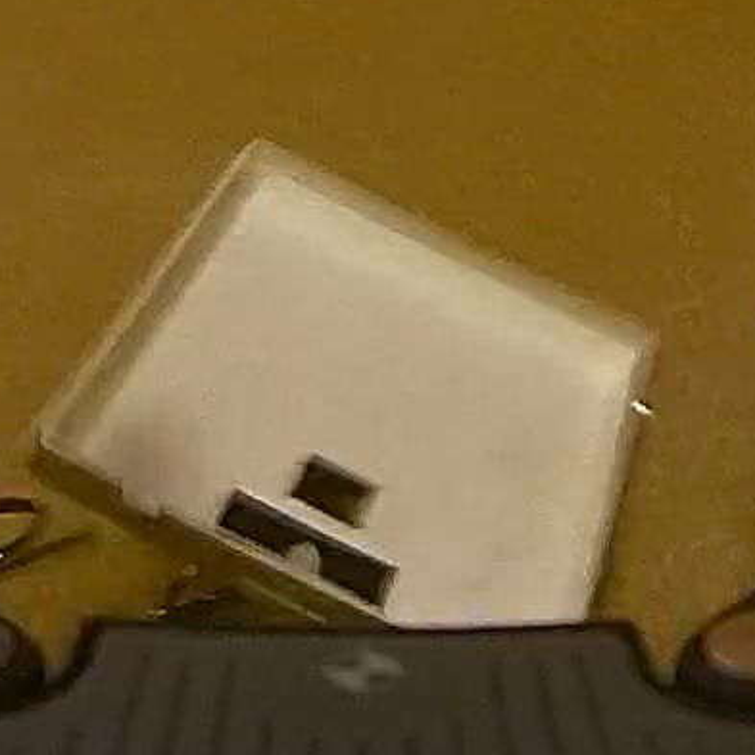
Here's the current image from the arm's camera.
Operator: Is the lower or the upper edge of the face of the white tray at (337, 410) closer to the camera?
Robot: lower
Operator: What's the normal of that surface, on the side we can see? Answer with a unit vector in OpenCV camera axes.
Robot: [0.17, -0.46, -0.87]
